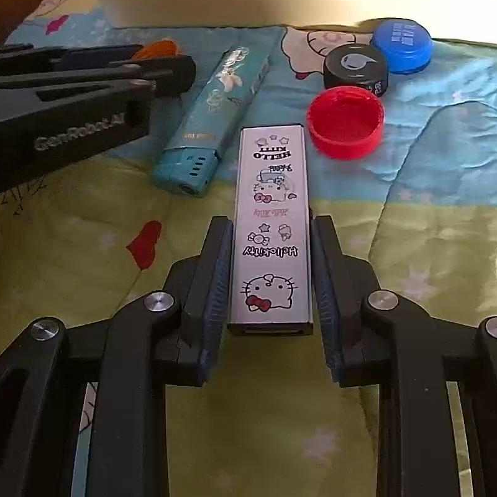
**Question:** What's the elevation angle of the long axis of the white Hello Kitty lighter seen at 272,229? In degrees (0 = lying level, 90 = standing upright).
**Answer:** 4°

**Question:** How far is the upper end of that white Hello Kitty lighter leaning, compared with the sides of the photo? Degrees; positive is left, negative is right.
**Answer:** 0

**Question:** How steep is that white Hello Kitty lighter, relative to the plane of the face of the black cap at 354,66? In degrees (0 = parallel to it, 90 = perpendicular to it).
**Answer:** 3°

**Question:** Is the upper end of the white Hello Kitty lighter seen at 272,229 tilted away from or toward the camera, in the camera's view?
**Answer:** away from the camera

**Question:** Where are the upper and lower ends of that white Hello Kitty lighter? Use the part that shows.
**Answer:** 272,124 and 272,333

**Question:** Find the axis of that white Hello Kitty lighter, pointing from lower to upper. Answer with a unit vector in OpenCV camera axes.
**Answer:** x=0.03, y=-0.89, z=0.45

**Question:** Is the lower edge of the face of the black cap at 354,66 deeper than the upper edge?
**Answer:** no

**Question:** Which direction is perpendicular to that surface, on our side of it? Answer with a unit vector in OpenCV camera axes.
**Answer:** x=-0.21, y=-0.39, z=-0.90

